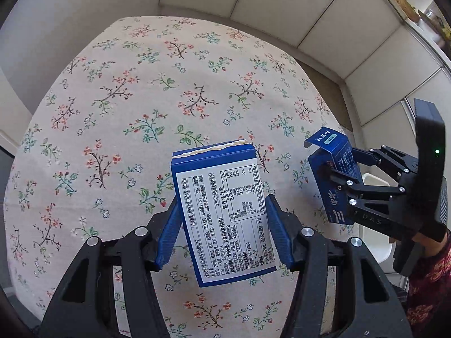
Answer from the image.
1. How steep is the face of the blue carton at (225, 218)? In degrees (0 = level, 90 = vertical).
15 deg.
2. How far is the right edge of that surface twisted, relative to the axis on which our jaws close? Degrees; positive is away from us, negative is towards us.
6
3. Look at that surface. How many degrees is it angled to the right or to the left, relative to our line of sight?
7 deg to the right.
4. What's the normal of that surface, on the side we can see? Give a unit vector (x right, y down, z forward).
x=0.12, y=-0.09, z=-0.99
